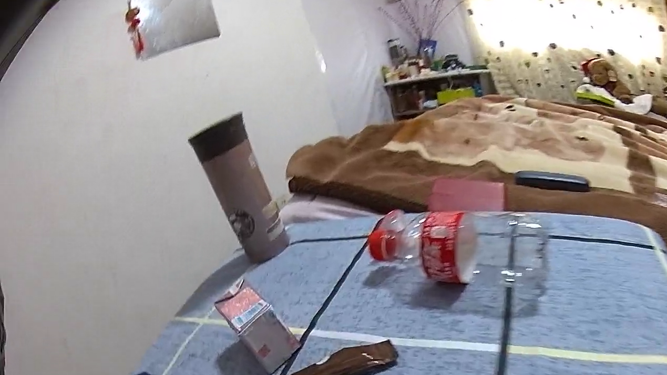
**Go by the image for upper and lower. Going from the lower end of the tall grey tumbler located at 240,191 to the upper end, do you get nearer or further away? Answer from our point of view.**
Nearer.

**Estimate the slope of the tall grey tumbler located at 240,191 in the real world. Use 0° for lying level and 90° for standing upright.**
88 degrees.

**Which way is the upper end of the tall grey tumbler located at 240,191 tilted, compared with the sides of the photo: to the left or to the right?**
Left.

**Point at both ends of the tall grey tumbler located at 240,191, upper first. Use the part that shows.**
215,123 and 270,258

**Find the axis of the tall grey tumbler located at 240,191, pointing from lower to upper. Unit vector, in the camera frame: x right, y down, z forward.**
(-0.29, -0.91, -0.28)

